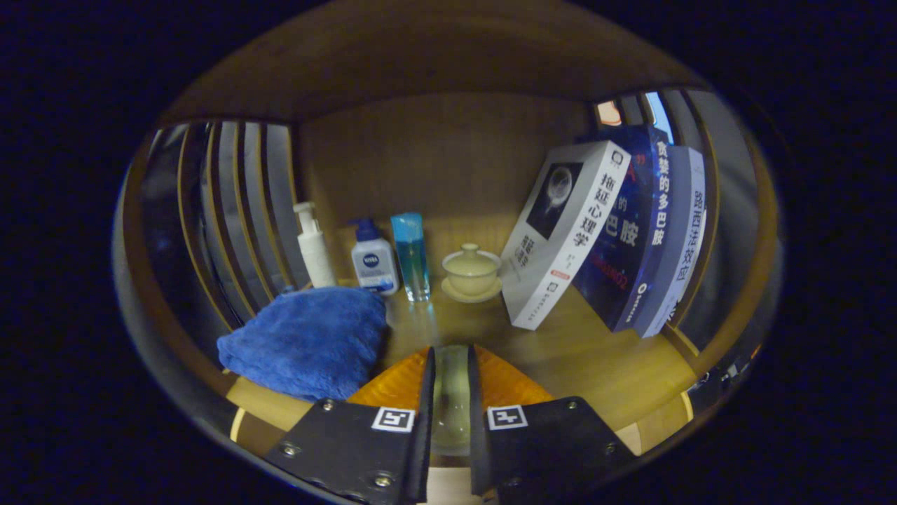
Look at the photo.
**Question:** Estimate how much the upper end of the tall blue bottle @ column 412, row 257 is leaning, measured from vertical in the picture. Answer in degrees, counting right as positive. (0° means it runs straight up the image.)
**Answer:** -9

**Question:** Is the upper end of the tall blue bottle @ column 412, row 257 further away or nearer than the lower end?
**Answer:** nearer

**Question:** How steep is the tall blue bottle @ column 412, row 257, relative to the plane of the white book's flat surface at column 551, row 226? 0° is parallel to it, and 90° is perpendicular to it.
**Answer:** 22°

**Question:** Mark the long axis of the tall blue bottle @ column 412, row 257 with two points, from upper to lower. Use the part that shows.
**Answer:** column 405, row 213 and column 420, row 302

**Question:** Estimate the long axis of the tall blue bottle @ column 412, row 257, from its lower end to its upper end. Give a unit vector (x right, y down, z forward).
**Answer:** [-0.06, -0.91, -0.41]

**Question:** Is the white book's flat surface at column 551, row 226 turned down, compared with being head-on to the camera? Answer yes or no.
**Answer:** no

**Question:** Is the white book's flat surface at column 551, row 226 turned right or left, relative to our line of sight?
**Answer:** left

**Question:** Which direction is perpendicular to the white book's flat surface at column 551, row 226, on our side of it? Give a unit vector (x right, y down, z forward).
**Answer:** [-0.95, -0.31, -0.07]

